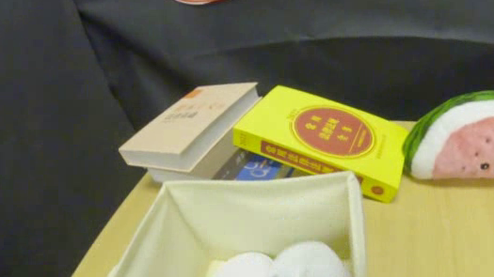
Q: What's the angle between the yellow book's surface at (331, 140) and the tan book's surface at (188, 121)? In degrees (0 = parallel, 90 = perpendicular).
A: 20 deg
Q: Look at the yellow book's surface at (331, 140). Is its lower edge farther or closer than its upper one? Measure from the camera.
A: closer
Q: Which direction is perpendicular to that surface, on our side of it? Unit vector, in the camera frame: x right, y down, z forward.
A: (0.03, -0.72, -0.69)
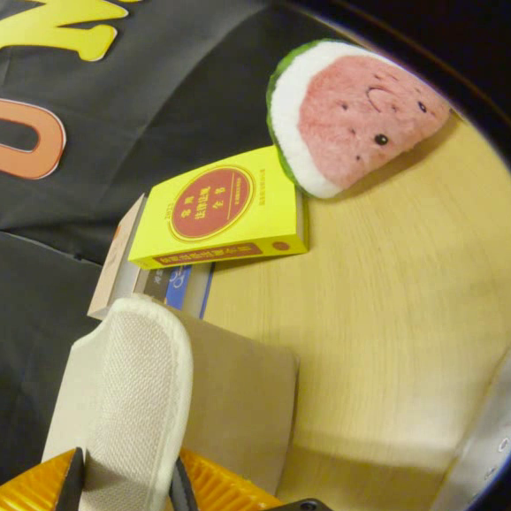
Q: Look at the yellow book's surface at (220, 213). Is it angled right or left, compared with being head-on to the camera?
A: left
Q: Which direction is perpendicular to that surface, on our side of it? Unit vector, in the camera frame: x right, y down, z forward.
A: (-0.42, -0.44, -0.79)
